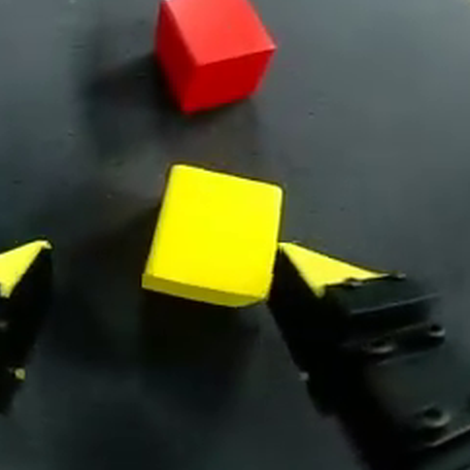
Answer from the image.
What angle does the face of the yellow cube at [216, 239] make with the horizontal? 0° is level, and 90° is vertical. 1 degree
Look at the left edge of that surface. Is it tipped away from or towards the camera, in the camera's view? towards
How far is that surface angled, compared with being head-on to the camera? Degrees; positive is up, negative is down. 12
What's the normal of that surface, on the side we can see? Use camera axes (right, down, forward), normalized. [0.27, -0.22, -0.94]
